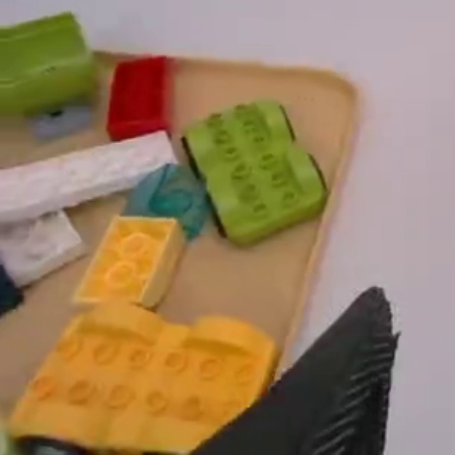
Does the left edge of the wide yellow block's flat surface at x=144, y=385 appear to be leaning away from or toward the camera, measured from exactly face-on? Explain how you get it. Normal (right, down, forward): (-0.20, -0.59, -0.78)
Result: Away
